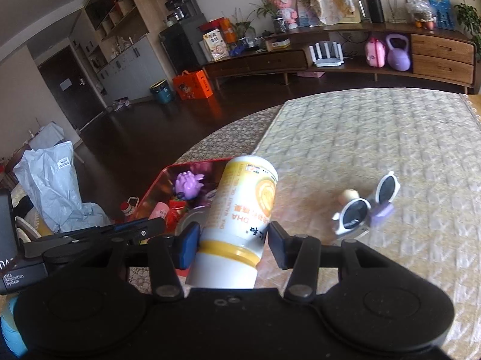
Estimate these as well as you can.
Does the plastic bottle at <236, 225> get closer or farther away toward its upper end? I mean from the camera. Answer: farther away
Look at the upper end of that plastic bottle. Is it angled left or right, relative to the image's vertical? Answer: right
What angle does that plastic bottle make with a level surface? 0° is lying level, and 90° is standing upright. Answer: 8 degrees
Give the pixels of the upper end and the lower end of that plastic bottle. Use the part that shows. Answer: <254, 155> and <217, 294>
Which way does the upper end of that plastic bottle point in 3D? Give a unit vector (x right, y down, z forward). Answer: [0.23, -0.81, 0.55]
